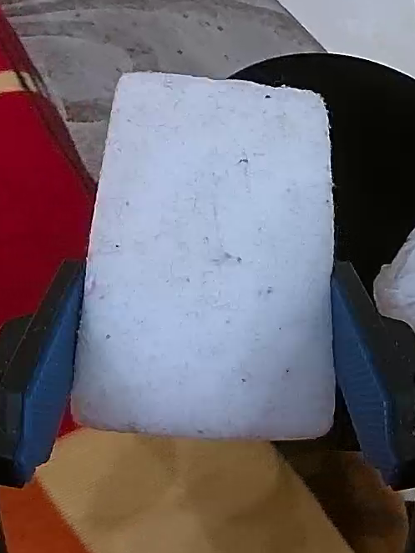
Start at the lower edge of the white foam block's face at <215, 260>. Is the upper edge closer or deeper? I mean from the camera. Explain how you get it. Normal (right, down, forward): x=0.11, y=-0.15, z=-0.98
Result: Deeper
